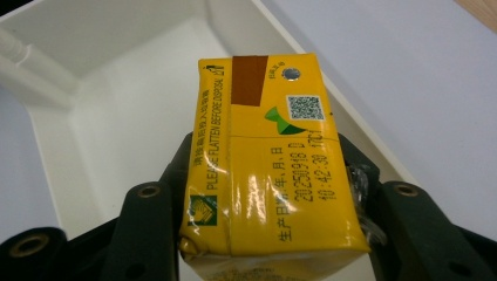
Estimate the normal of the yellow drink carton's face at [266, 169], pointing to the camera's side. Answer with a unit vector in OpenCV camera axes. [-0.04, -0.47, -0.88]
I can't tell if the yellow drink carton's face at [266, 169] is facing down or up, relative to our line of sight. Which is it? Up
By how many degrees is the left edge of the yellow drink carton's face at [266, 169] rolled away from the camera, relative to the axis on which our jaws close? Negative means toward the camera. 3
